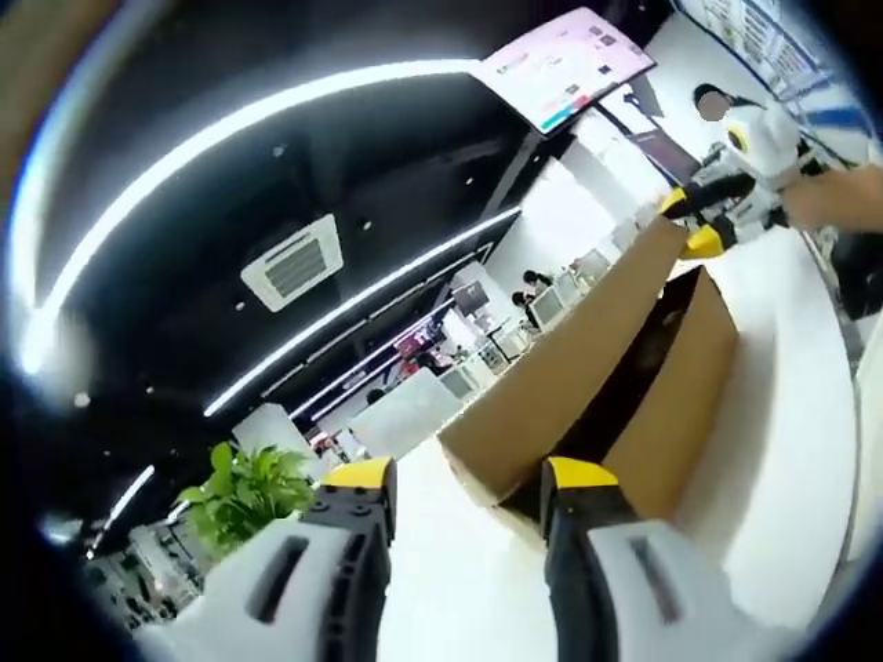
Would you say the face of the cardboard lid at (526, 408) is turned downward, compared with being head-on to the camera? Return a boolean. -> false
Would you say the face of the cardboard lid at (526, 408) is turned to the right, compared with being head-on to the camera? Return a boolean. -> true
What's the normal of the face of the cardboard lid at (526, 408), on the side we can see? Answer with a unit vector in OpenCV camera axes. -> [0.10, -0.51, -0.86]
